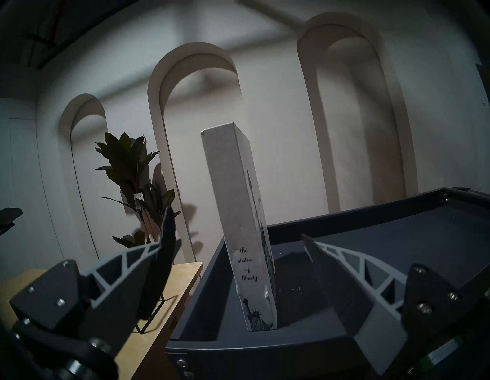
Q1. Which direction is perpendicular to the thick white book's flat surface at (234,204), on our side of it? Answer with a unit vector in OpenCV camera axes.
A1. (-0.05, 0.16, -0.99)

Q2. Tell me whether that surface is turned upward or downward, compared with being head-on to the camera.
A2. downward

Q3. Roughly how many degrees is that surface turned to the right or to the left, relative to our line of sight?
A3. 6° to the left

